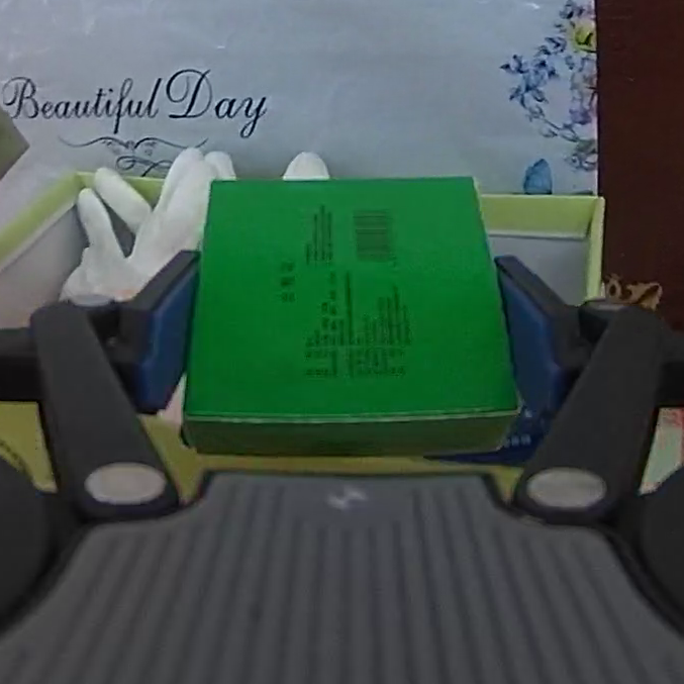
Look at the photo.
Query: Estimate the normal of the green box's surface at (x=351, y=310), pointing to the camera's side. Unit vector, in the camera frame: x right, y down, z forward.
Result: (-0.01, -0.50, -0.87)
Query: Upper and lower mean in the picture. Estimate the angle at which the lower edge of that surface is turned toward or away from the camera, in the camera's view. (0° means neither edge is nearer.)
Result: 32 deg toward the camera
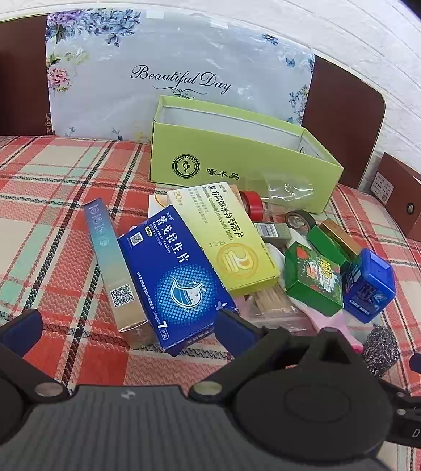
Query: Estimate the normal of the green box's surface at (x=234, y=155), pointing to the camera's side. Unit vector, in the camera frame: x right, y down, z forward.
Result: (0.04, 0.68, -0.73)
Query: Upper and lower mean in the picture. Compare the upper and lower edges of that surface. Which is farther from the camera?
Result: the lower edge
